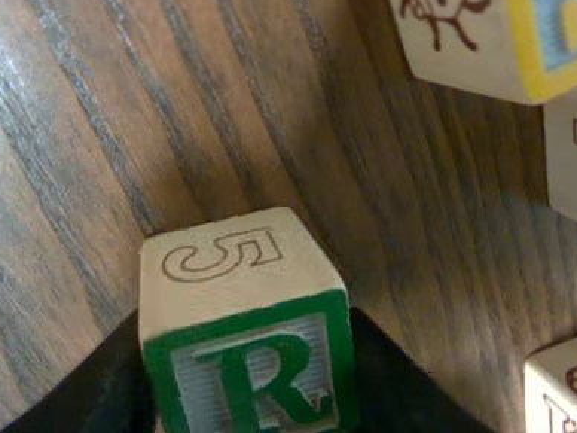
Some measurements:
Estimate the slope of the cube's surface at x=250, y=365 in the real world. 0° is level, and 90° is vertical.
5°
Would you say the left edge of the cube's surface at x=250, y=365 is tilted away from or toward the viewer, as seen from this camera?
toward the viewer
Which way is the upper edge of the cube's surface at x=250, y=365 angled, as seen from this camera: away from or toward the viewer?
toward the viewer
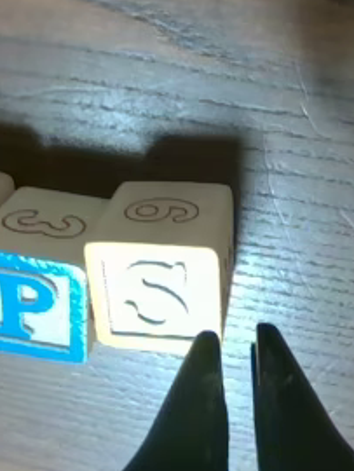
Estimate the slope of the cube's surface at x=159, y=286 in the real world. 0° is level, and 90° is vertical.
2°
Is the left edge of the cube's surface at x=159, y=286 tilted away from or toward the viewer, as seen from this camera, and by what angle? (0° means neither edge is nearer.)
away from the viewer by 14°
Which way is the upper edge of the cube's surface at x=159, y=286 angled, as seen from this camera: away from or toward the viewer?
toward the viewer
